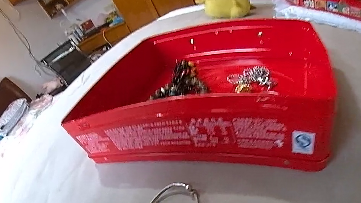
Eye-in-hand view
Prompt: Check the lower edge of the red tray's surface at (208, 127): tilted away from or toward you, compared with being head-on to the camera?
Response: Away

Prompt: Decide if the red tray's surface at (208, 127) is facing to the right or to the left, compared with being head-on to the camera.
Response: Left

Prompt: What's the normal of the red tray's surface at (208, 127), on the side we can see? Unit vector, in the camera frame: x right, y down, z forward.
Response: (-0.33, 0.55, -0.77)

